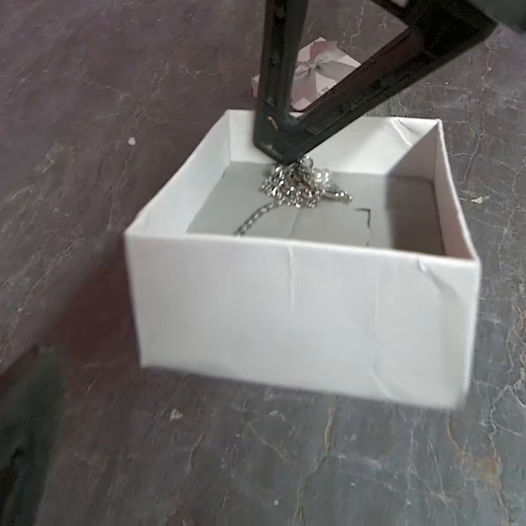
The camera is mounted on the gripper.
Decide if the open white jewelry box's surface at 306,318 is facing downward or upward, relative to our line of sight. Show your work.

Normal (right, down, forward): [-0.20, 0.47, -0.86]
Result: Downward

